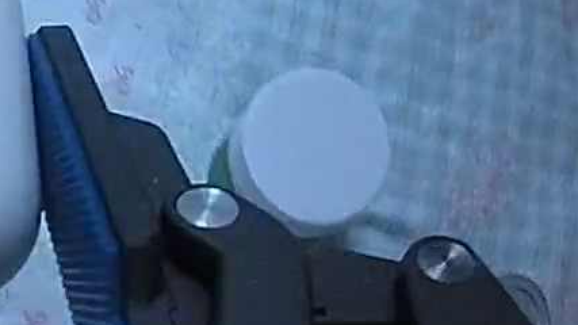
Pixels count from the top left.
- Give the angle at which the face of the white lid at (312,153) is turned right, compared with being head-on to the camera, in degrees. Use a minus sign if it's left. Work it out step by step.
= Normal (right, down, forward): [0.36, -0.27, -0.89]
Result: 23
